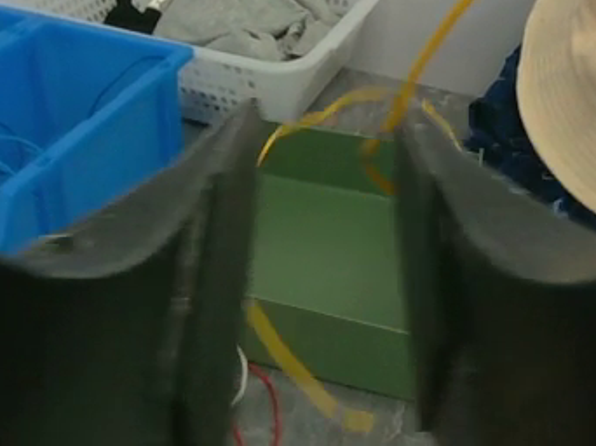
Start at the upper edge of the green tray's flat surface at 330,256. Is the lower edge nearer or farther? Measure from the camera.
Nearer.
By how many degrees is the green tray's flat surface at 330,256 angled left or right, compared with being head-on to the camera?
3° right.
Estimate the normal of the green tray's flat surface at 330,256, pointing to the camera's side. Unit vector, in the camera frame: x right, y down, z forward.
[0.01, -0.74, -0.67]
